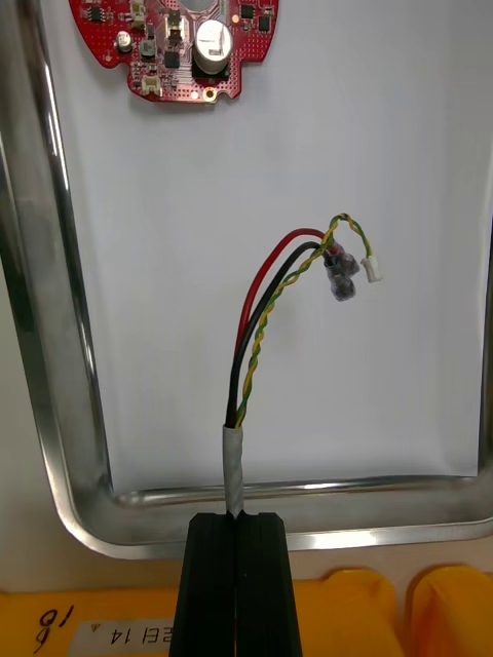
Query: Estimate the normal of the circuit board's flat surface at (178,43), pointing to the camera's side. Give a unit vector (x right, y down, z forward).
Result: [0.19, 0.25, -0.95]
